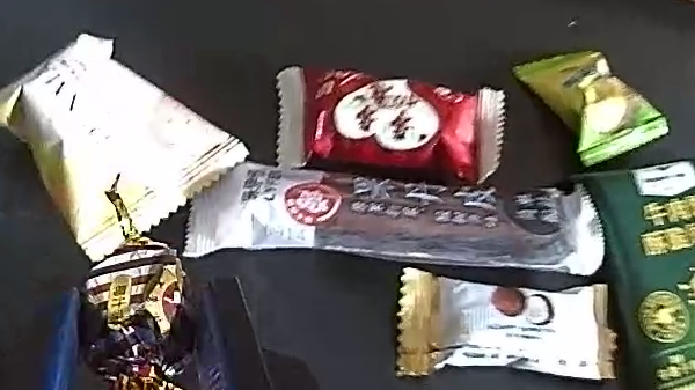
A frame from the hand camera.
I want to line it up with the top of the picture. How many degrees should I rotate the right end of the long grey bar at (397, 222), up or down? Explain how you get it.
Ends: right (604, 242); left (189, 196)
Result: Turn it 6 degrees up
